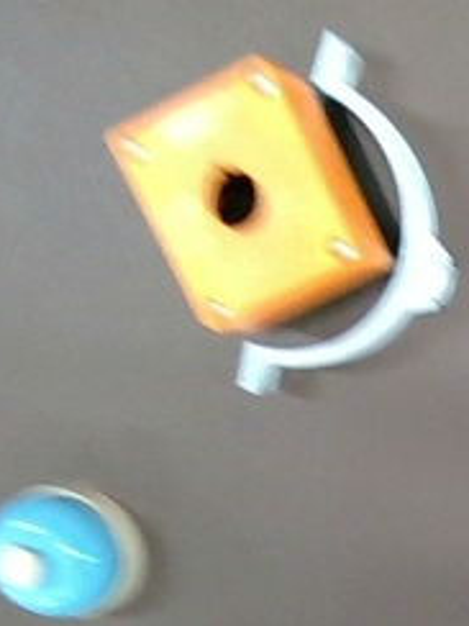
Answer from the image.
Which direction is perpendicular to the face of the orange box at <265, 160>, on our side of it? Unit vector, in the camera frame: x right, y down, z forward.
[-0.49, 0.02, -0.87]
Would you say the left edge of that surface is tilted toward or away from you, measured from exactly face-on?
away
